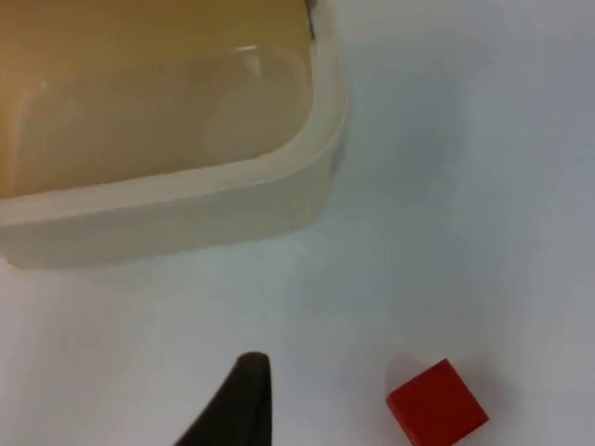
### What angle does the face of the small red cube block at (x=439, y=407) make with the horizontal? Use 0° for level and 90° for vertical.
5 deg

